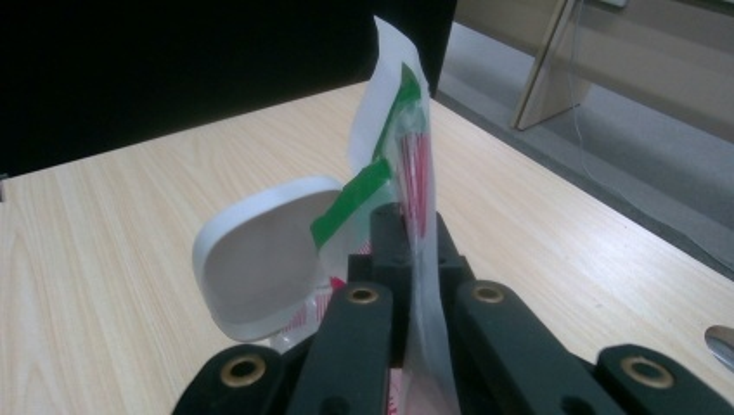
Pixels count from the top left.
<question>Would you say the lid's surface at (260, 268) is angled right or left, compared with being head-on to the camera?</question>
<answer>right</answer>
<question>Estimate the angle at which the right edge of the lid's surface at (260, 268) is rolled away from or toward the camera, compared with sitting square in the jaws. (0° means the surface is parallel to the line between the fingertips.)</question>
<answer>away by 38 deg</answer>
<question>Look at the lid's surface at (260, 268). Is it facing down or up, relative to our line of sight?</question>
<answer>down</answer>
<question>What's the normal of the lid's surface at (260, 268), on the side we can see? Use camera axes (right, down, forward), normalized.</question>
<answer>[0.62, 0.56, -0.55]</answer>
